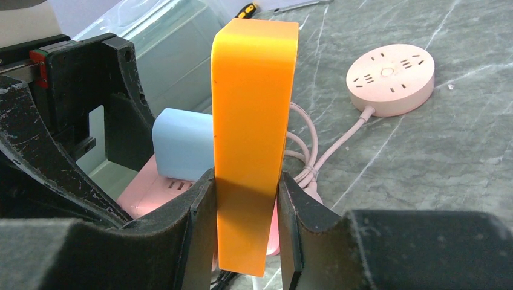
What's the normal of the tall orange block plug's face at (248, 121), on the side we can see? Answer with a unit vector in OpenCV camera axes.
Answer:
(-0.09, 0.57, -0.81)
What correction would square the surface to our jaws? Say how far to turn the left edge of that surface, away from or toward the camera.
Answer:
Turn it 4° toward the camera
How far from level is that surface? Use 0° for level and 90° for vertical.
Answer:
72°
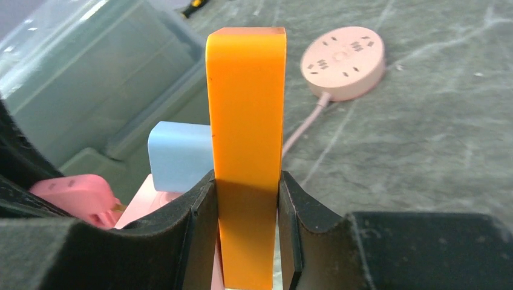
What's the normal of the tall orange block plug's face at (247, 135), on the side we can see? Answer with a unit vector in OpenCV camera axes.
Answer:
(-0.05, 0.49, -0.87)
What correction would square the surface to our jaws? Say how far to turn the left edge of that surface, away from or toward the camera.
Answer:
Turn it 1° toward the camera
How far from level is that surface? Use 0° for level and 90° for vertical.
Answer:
62°
